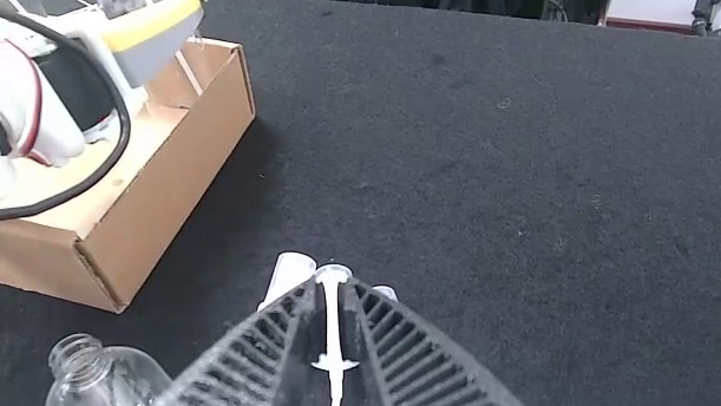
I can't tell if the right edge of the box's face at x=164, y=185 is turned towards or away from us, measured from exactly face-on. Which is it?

Away.

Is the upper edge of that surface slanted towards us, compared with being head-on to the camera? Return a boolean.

True

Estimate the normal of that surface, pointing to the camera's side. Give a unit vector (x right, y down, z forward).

x=0.96, y=0.15, z=-0.22

